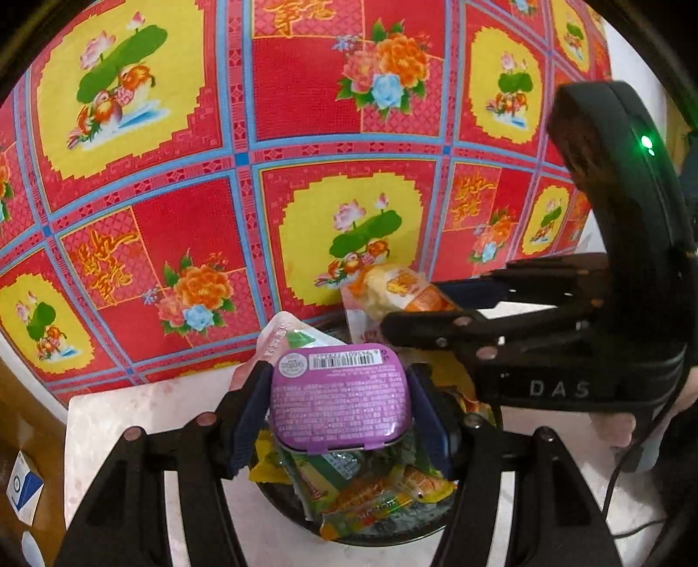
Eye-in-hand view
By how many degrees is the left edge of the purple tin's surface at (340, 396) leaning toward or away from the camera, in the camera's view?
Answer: 2 deg toward
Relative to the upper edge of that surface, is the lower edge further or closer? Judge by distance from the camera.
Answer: closer
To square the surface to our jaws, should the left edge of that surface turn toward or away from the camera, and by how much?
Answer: turn it 1 deg away from the camera
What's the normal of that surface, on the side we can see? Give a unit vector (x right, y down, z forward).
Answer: (0.06, -0.67, -0.74)
